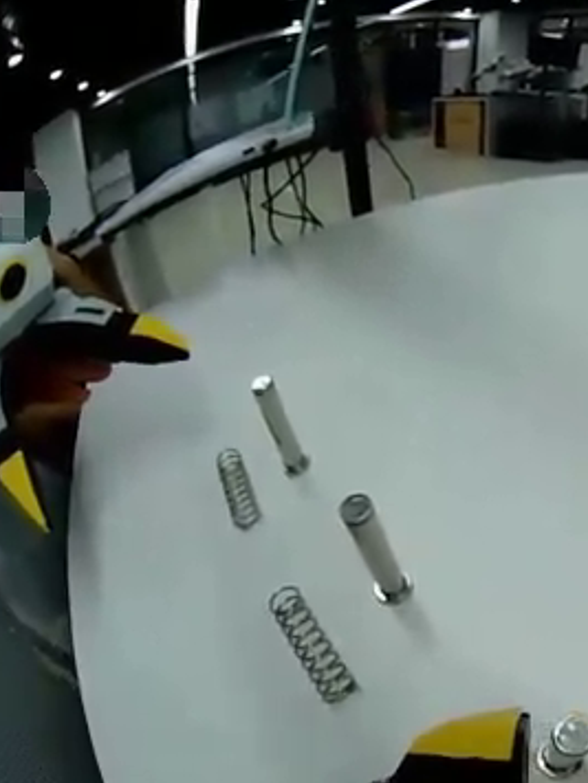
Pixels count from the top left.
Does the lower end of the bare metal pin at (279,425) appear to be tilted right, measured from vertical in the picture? yes
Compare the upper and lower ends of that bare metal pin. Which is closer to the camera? the upper end
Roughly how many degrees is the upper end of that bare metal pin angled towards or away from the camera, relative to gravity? 1 degree towards the camera
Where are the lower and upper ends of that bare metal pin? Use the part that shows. (301,473) and (258,377)
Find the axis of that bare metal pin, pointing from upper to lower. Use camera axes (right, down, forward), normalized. (0.32, 0.77, 0.55)
